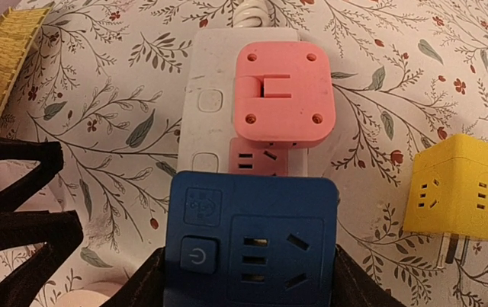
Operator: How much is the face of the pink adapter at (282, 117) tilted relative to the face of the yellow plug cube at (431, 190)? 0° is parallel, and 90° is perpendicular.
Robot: 89°.
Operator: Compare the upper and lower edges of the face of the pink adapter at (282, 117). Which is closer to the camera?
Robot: Lower.
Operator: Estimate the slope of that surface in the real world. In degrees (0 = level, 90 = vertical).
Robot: 1°.
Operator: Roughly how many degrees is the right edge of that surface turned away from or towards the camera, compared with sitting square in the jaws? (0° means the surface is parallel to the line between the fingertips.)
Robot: 5° towards.
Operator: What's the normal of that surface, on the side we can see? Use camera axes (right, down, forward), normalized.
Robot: (-0.10, -0.24, -0.97)
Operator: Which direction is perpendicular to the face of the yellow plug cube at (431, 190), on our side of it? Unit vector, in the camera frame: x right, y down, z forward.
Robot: (-0.95, -0.28, 0.14)
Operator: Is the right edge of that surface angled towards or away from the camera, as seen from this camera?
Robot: Towards.
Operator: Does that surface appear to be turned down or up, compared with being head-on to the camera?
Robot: Up.
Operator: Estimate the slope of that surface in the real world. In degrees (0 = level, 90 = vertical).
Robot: 90°.
